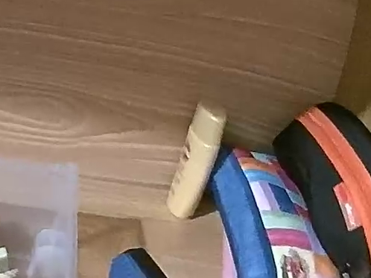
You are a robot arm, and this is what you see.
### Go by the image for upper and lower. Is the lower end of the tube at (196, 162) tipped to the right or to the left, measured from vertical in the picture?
left

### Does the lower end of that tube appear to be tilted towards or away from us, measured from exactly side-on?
away

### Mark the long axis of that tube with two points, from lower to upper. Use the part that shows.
(176, 219) and (214, 105)

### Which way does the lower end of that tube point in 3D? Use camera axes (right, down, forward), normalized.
x=-0.27, y=0.87, z=0.42

